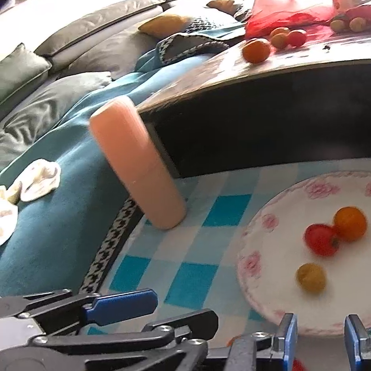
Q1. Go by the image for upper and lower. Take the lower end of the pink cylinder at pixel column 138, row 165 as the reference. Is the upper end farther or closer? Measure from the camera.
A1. Closer.

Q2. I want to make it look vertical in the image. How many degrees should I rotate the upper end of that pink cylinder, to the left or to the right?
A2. Turn it 31° right.

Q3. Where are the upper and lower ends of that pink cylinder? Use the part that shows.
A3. column 104, row 104 and column 176, row 225

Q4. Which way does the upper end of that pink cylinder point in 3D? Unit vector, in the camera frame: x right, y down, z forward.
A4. [-0.45, -0.76, -0.47]

